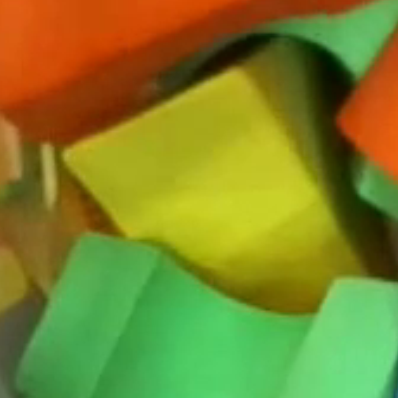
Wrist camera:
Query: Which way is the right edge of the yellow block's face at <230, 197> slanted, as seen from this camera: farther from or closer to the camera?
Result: closer
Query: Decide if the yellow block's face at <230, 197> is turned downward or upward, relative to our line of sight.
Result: down
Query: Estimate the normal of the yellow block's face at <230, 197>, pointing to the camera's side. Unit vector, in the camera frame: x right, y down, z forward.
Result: x=-0.25, y=0.61, z=-0.75
